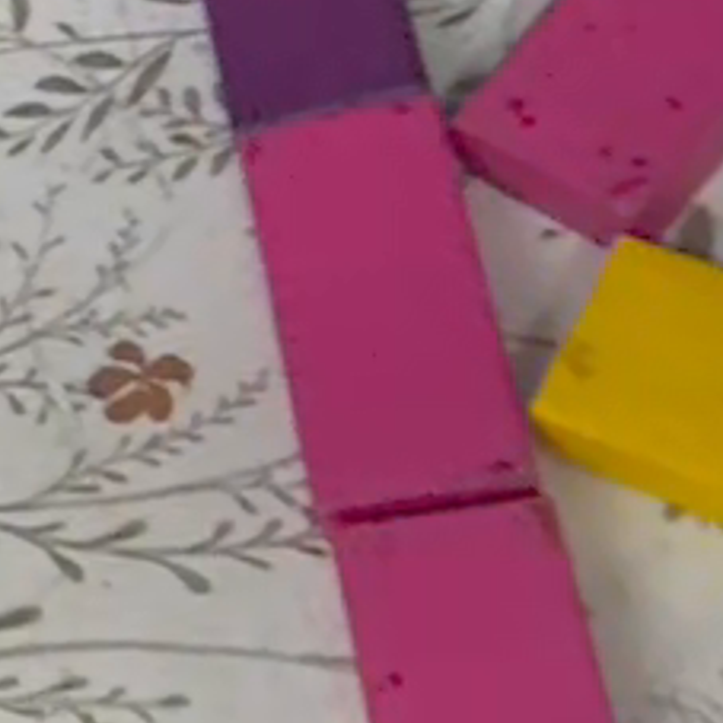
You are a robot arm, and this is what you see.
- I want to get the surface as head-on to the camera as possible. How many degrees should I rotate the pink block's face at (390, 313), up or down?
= Turn it 26° down.
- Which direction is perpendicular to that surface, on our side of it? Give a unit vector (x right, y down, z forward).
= (-0.16, -0.41, -0.90)
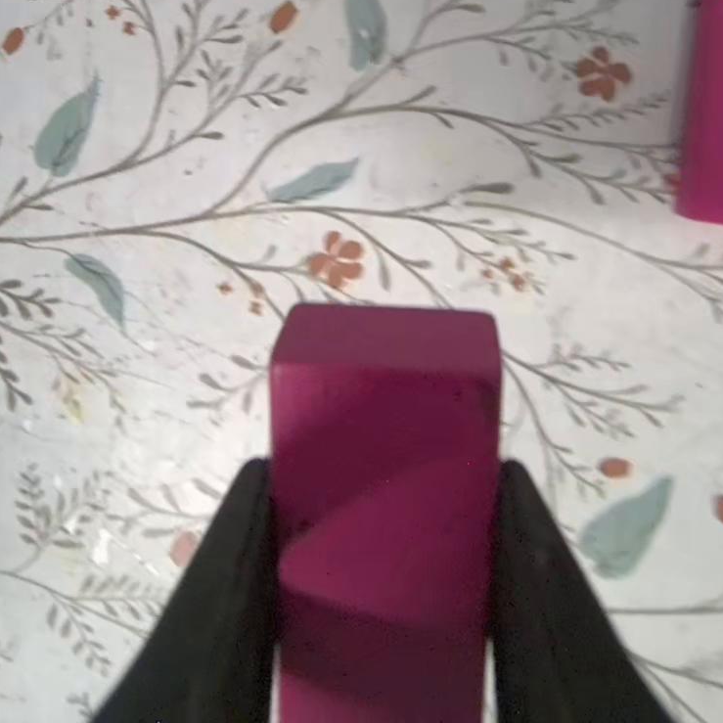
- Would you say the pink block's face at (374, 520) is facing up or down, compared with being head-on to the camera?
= Down.
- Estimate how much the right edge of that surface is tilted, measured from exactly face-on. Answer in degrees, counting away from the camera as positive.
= 5
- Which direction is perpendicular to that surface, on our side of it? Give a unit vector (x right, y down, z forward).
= (0.05, 0.38, -0.92)
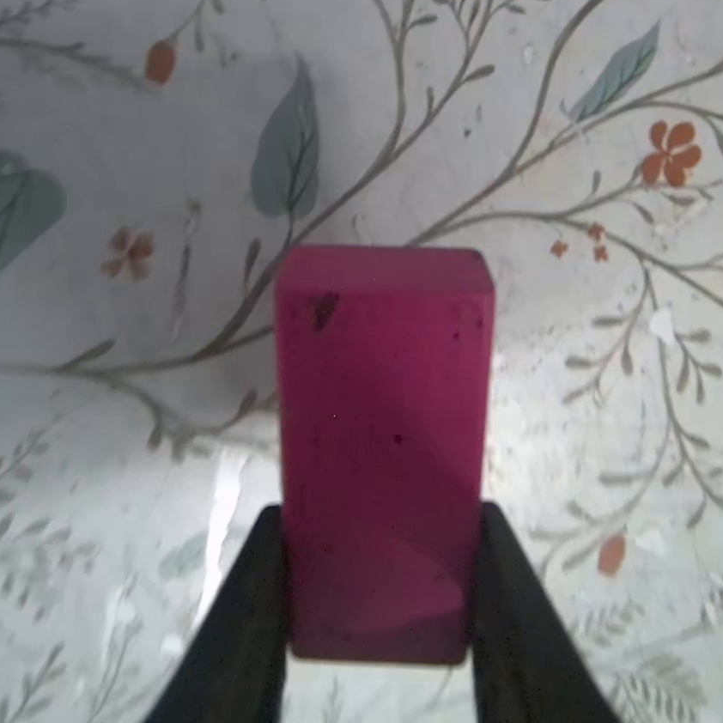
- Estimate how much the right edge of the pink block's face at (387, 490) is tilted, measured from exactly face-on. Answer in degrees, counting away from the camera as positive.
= -1
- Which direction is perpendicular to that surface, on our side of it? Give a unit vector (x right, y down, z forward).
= (-0.06, 0.50, -0.87)
